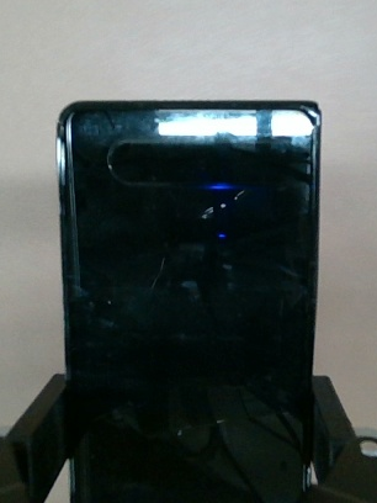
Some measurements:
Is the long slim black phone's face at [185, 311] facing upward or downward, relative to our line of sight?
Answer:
Downward
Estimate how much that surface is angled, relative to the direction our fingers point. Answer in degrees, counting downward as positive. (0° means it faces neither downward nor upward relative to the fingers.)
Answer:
1
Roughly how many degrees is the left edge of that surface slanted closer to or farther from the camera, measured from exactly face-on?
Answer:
Farther from the camera by 4°
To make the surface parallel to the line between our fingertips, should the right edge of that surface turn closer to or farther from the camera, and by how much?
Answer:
0°
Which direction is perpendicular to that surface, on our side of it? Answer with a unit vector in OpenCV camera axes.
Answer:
[-0.06, 0.19, -0.98]
